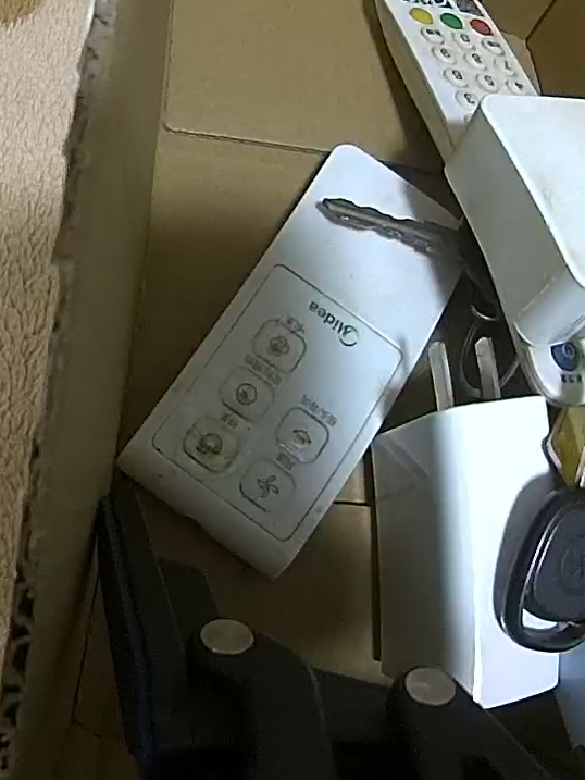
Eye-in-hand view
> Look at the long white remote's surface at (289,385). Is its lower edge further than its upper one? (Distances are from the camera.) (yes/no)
no
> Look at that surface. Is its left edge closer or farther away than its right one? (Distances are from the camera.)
closer
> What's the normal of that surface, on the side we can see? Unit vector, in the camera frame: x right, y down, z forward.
x=0.22, y=-0.18, z=-0.96
